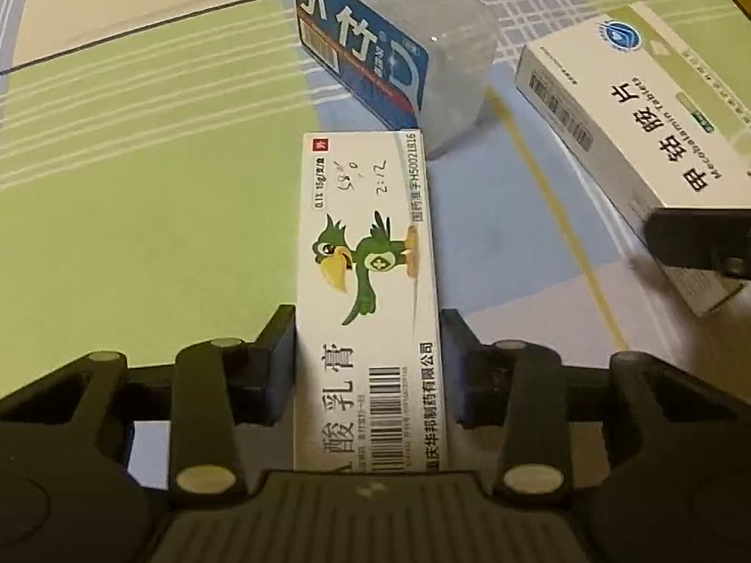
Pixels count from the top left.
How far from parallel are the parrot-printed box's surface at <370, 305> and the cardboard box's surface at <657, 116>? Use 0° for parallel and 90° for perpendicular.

4 degrees

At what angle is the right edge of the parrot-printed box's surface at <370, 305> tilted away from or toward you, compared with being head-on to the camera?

1 degree toward

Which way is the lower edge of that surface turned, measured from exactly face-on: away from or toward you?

toward

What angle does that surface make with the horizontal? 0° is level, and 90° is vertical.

1 degree

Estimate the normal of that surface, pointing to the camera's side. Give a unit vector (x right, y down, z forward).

x=-0.01, y=-0.33, z=-0.94

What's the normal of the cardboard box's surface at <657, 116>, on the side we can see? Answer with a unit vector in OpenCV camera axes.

x=-0.08, y=-0.33, z=-0.94

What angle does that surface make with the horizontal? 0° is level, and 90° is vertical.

5 degrees

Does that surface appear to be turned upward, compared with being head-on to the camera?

yes

